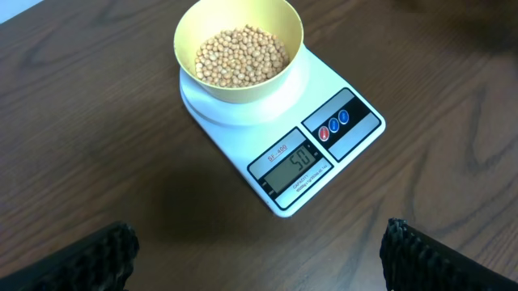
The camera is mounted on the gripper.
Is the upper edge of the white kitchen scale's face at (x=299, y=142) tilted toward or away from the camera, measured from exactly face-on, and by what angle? Away from the camera by 19°.
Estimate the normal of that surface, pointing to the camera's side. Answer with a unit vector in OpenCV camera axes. (0.02, -0.31, -0.95)
